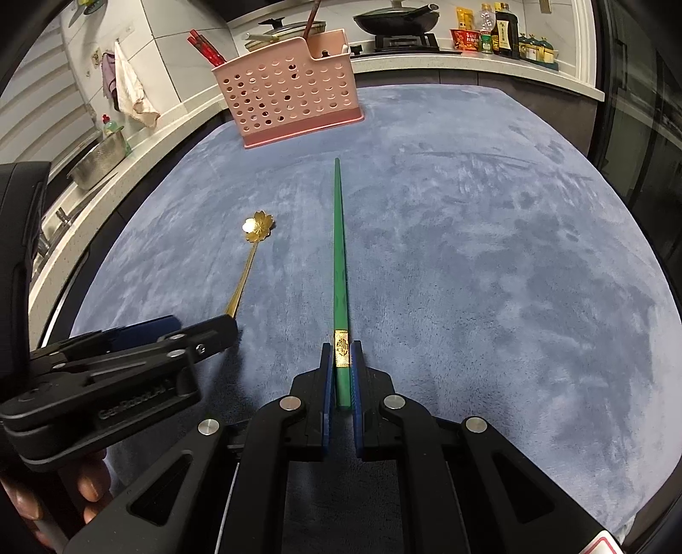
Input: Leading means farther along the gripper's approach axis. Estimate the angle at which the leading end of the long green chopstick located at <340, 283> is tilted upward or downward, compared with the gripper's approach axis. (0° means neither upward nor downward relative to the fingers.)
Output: 37° upward.
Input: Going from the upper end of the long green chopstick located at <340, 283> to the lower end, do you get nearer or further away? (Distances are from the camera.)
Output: Nearer.
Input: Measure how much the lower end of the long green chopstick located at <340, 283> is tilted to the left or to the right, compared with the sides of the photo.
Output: 1° to the right.
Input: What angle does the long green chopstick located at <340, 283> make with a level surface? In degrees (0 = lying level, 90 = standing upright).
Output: 2°.
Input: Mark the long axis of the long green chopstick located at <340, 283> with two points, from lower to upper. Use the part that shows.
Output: <343, 407> and <337, 158>
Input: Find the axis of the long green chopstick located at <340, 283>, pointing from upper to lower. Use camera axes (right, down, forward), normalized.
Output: [0.02, 0.76, -0.64]
